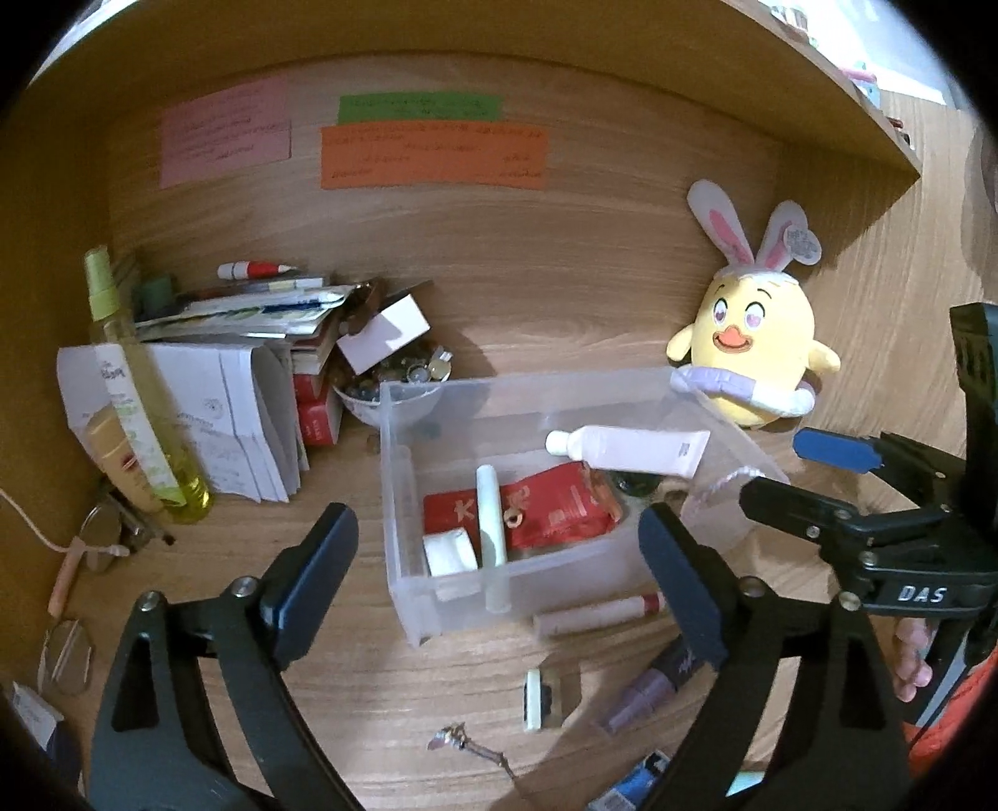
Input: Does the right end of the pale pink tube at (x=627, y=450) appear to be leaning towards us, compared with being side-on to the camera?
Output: Yes
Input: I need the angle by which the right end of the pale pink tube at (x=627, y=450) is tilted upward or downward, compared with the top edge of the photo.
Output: Downward by 7°
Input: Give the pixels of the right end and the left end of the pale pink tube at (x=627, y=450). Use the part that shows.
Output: (x=708, y=459) and (x=545, y=440)
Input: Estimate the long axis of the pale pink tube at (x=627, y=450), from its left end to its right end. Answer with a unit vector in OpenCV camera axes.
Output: [0.50, 0.00, -0.87]
